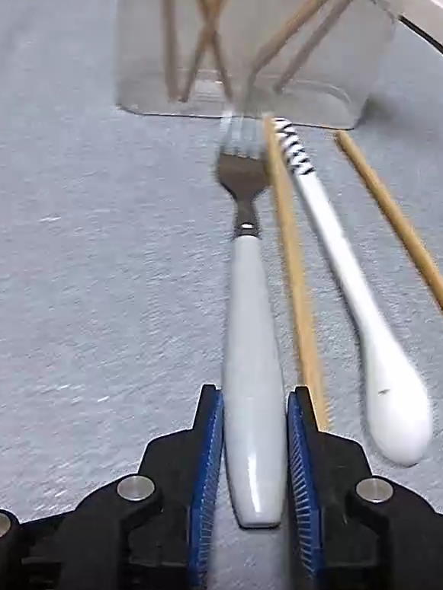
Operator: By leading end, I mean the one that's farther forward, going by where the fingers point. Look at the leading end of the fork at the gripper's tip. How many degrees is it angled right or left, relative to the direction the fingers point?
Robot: 3 degrees left
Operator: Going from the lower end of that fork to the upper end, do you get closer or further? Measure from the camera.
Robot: further
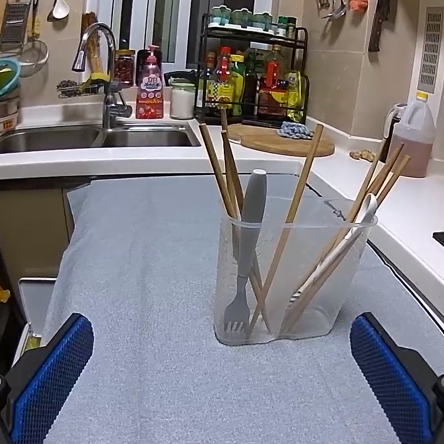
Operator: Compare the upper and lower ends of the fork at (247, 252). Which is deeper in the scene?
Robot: the lower end
